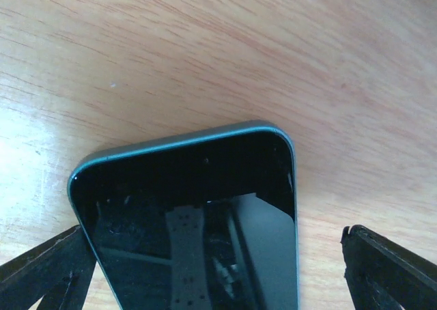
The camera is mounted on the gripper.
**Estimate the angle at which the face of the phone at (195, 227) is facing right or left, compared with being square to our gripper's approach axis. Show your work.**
Normal (right, down, forward): [0.18, 0.42, -0.89]
Fingers: [0.00, -0.47, 0.88]
Result: right by 11°

